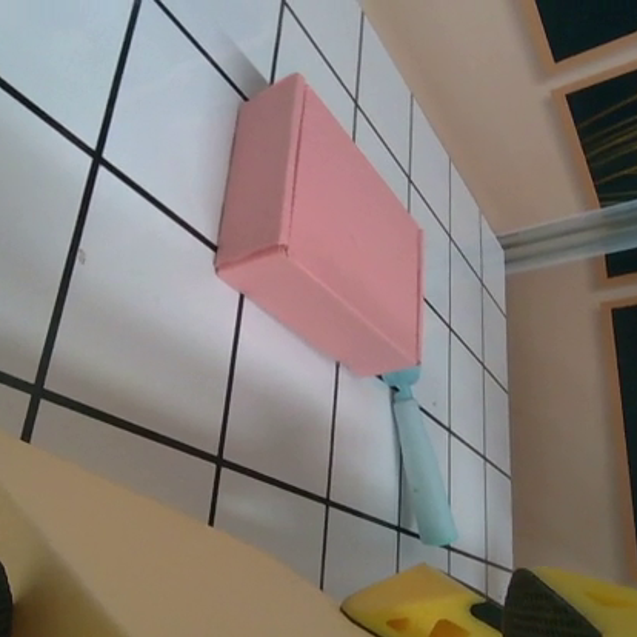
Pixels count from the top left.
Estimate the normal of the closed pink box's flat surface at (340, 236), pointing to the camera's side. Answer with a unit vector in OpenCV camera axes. [0.85, -0.17, -0.51]
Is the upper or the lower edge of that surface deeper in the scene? the upper edge
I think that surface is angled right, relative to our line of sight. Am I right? yes
